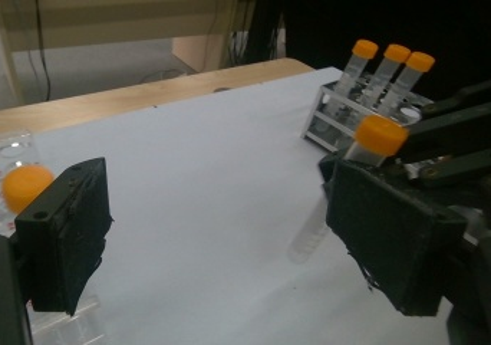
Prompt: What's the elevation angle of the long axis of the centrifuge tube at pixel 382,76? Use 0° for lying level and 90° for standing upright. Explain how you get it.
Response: Ends: upper 401,45; lower 364,105
Axis, lower to upper (right, down, forward): (0.28, -0.72, -0.63)
Up: (0.23, -0.75, -0.63)
Result: 87 degrees

